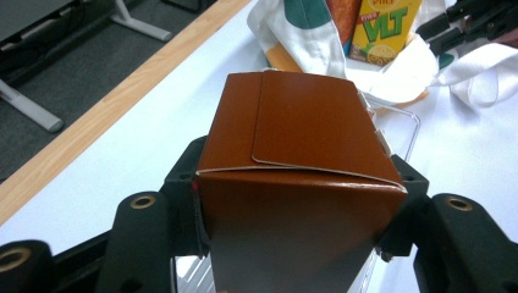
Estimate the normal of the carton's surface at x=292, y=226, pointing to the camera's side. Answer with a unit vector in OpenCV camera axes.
[-0.05, 0.58, -0.81]
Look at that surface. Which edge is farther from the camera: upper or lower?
Lower
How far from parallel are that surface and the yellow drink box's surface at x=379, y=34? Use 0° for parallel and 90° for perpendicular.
31 degrees
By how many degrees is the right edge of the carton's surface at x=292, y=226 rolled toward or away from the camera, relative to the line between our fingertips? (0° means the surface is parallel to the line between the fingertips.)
Toward by 2 degrees
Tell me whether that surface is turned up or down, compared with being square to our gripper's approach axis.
Down
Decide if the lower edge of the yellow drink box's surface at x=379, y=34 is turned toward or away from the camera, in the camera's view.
Away
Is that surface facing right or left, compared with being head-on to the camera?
Left
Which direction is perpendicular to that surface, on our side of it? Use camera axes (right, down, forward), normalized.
[-0.45, 0.74, -0.50]
